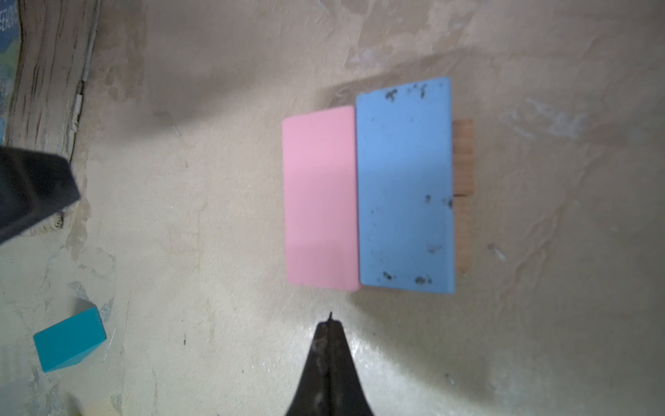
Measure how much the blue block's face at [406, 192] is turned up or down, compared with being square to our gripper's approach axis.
25° up
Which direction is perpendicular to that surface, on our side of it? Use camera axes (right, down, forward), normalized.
[-0.37, 0.03, -0.93]
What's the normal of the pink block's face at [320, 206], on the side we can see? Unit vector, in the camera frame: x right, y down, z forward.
[-0.37, 0.03, -0.93]
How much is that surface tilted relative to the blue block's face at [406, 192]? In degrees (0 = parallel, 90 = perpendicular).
0°
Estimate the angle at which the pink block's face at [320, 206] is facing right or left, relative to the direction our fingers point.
25° left
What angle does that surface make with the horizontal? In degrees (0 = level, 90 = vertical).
0°
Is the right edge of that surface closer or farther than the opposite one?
Closer
